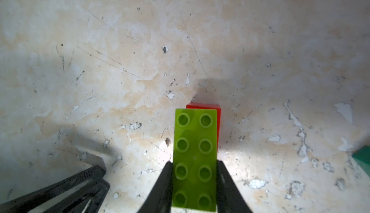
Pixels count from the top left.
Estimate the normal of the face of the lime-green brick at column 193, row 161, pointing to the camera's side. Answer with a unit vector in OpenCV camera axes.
x=-0.12, y=-0.06, z=-0.99
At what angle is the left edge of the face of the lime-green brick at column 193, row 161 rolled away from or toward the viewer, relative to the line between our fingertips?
4 degrees away from the viewer
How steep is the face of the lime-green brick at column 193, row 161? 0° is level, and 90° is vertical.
12 degrees
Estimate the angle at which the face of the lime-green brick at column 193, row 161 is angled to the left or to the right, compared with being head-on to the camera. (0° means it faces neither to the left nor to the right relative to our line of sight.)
4 degrees to the left
